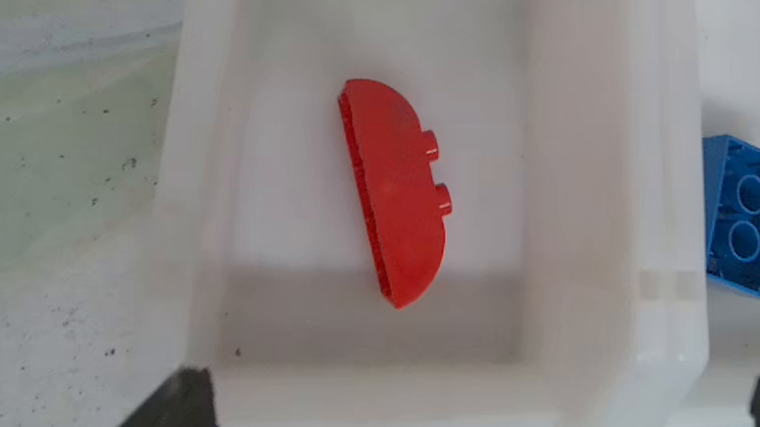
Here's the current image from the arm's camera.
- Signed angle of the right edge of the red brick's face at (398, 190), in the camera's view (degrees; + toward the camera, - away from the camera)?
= -9
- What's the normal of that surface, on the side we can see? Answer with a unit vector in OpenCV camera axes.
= [0.12, 0.01, -0.99]
